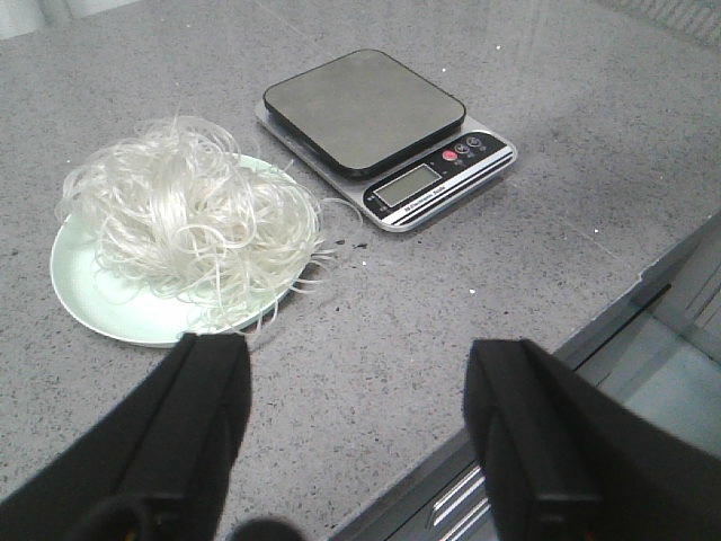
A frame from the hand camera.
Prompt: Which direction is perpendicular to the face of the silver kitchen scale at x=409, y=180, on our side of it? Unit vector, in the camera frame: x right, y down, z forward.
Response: x=0.08, y=-0.56, z=-0.83

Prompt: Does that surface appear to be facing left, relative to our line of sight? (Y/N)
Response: N

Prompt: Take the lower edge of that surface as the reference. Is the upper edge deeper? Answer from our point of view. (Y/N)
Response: Y

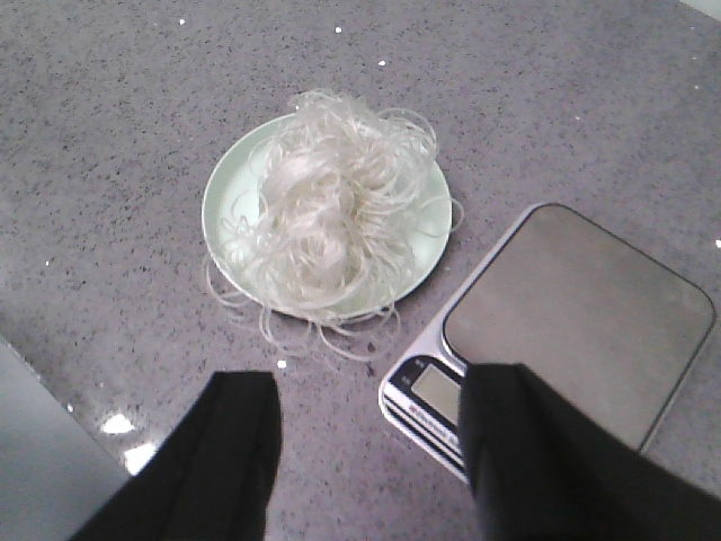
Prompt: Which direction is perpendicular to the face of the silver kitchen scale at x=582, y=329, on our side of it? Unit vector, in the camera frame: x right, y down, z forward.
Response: x=0.03, y=-0.42, z=-0.91

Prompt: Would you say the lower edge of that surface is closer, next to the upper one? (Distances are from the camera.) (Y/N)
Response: Y

